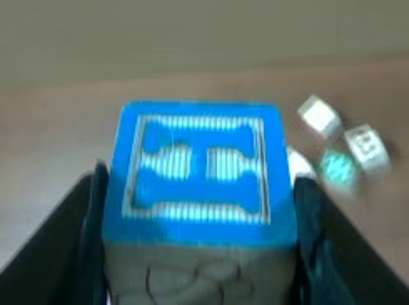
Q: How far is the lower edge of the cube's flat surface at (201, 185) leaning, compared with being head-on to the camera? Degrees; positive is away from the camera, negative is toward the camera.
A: -35
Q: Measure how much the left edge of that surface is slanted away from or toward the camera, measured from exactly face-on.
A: Away by 3°
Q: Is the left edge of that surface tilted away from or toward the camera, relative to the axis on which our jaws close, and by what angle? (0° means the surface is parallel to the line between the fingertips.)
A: Away by 3°
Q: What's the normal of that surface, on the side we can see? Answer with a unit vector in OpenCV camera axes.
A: x=-0.04, y=-0.62, z=-0.78
